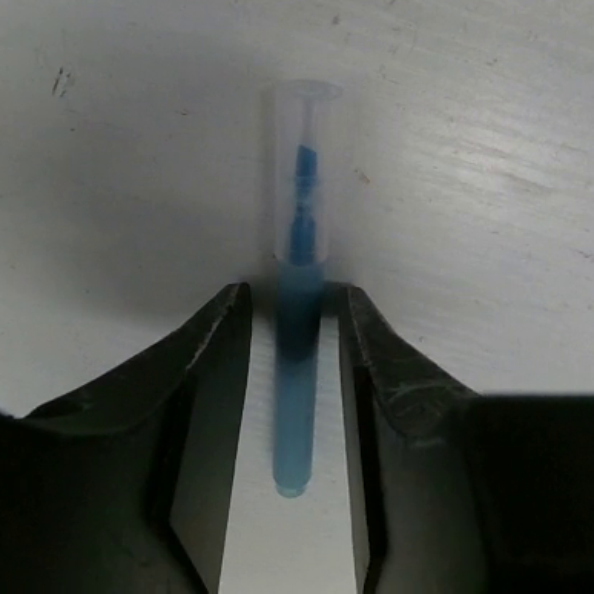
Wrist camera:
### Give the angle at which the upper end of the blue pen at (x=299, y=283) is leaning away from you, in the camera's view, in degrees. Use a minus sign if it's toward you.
-35

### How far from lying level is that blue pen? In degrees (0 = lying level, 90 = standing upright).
3°.

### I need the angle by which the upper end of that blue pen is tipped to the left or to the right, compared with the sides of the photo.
1° to the right.

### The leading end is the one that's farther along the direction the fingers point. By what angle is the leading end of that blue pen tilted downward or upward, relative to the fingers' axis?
66° upward.

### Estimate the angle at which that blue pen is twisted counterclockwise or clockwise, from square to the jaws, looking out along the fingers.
2° clockwise.

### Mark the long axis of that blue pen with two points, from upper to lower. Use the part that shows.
(x=304, y=80) and (x=293, y=496)

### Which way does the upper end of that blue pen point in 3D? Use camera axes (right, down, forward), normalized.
[0.02, -0.84, -0.54]

